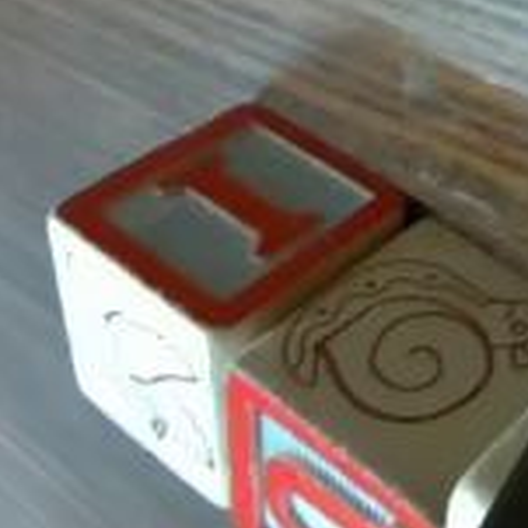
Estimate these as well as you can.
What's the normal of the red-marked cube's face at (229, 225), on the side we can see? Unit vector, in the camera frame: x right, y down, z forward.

(-0.07, -0.72, -0.69)

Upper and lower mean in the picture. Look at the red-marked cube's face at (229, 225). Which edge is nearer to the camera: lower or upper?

lower

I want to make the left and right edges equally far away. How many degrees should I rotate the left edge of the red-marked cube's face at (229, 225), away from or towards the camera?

turn it 7° towards the camera

